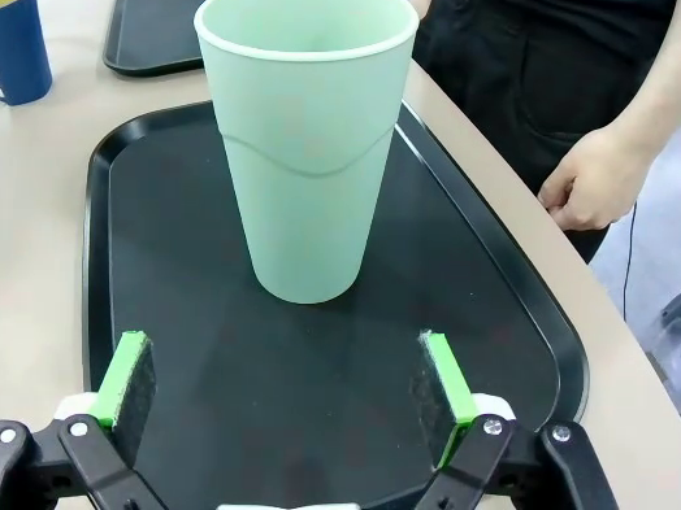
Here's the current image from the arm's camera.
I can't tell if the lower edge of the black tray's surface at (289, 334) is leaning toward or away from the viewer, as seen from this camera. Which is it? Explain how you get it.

Normal (right, down, forward): x=0.05, y=-0.62, z=-0.79
Result: Toward

